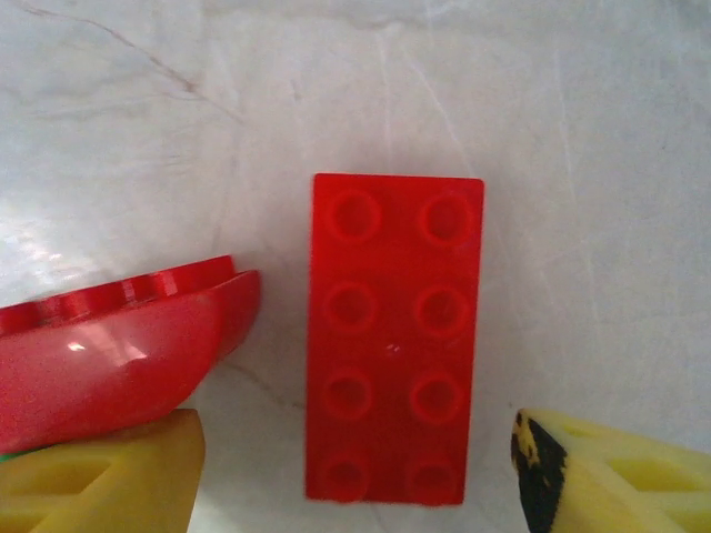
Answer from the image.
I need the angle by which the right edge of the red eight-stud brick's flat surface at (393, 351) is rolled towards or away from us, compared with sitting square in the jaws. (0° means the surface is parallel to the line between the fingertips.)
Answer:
Towards by 1°.
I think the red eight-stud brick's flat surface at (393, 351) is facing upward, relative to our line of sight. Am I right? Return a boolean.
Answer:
False
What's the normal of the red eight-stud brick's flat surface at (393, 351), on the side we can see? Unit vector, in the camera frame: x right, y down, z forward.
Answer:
(-0.02, 0.08, -1.00)
